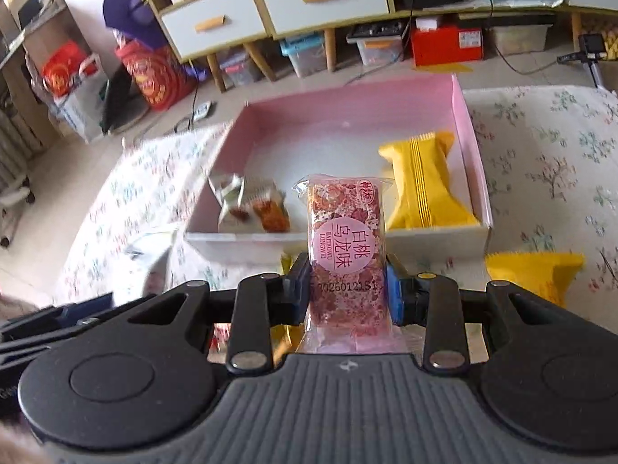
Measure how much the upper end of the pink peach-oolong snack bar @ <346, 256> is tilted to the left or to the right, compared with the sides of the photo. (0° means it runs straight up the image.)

4° left

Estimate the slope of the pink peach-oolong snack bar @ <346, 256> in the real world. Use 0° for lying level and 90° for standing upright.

23°

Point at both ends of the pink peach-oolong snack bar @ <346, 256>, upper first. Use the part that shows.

<340, 175> and <353, 337>

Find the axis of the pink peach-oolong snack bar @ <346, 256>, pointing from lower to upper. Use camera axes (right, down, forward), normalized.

(-0.05, -0.98, 0.20)

